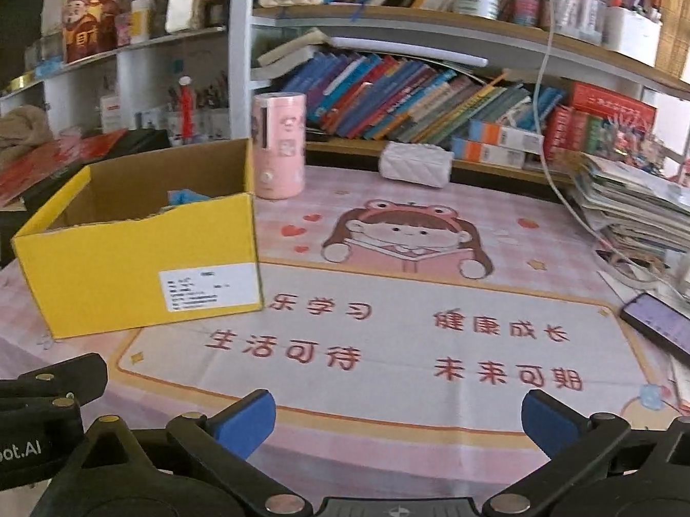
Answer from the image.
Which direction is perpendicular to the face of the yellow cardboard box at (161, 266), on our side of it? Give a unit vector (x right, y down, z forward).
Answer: x=0.25, y=0.51, z=-0.83
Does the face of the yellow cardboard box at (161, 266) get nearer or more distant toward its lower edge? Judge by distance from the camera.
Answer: more distant
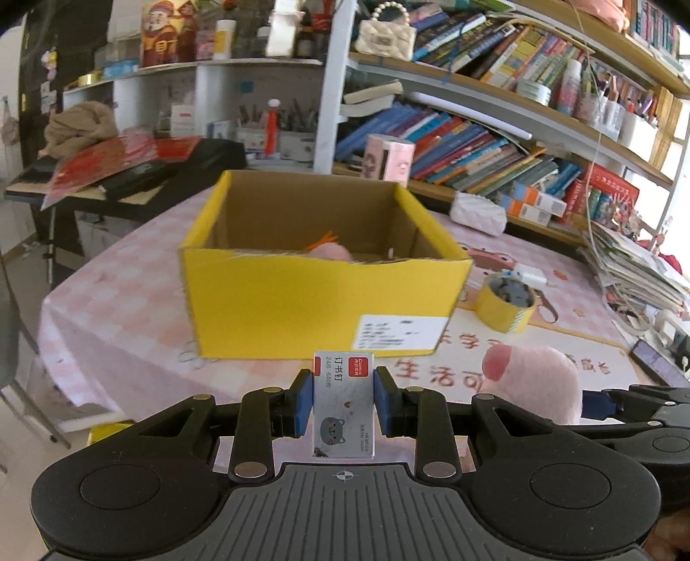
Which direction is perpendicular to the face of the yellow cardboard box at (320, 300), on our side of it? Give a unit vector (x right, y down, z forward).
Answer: x=0.14, y=0.58, z=-0.81
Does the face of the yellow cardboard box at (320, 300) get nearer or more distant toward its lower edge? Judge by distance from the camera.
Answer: more distant
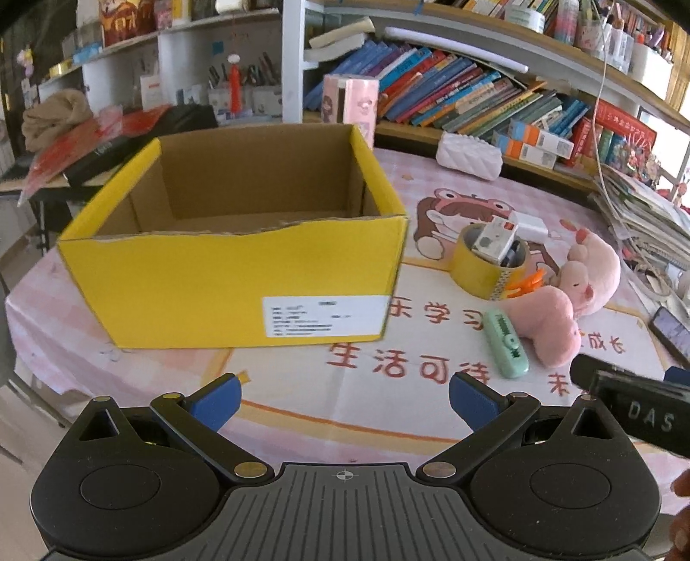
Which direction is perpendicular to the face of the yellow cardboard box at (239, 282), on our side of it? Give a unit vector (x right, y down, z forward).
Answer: x=0.12, y=0.68, z=-0.73
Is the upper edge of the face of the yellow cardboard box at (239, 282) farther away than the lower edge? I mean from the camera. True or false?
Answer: false
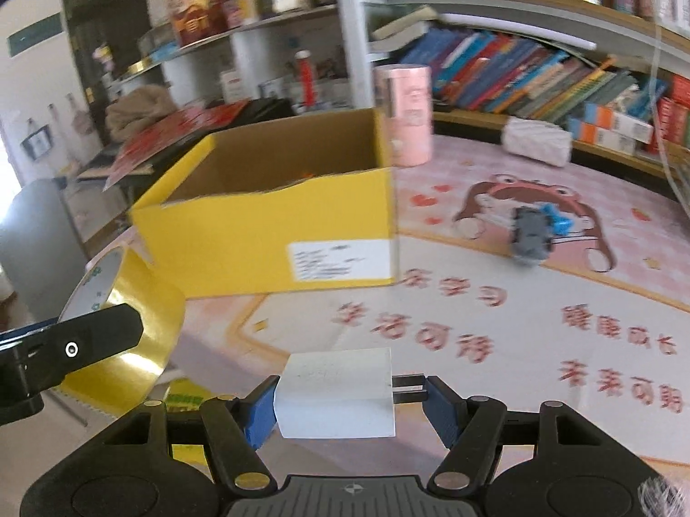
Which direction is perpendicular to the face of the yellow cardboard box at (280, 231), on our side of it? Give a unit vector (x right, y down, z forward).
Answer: x=-0.03, y=0.63, z=-0.78
